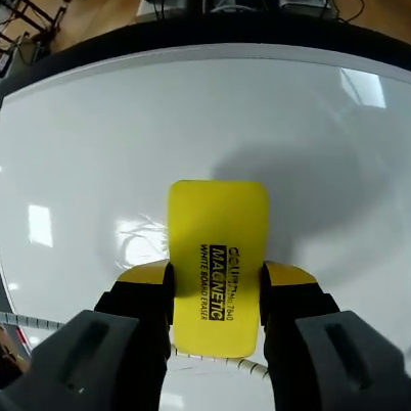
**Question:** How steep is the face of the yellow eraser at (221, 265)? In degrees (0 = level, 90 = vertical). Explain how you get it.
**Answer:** Normal (right, down, forward): [-0.09, 0.05, -0.99]
Up: [-0.18, 0.11, -0.98]
Result: 6°.

